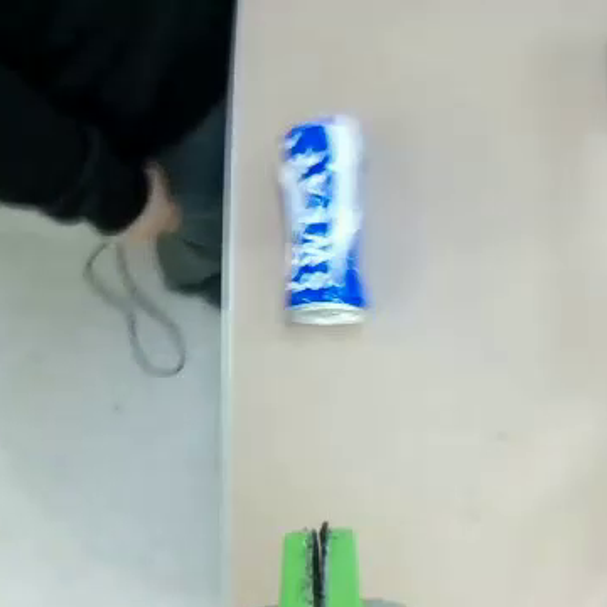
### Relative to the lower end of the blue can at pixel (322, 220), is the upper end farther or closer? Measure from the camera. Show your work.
Ends: upper (320, 116); lower (324, 324)
Axis, lower to upper (right, down, forward): x=-0.01, y=-0.98, z=0.19
Result: farther

